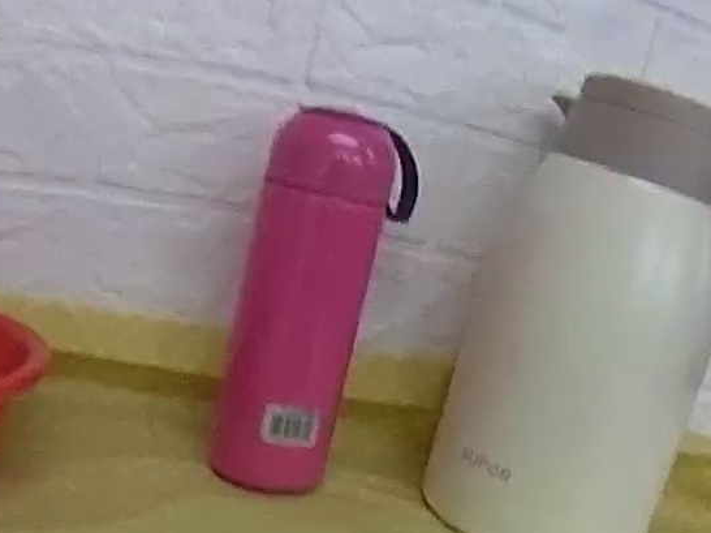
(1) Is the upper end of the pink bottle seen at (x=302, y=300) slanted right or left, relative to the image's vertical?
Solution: Right
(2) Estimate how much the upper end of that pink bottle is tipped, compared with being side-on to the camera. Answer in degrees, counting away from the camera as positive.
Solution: -7
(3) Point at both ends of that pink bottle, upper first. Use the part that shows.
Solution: (x=352, y=113) and (x=255, y=489)
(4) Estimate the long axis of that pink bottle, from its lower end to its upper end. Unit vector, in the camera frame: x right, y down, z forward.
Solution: [0.25, -0.97, -0.06]
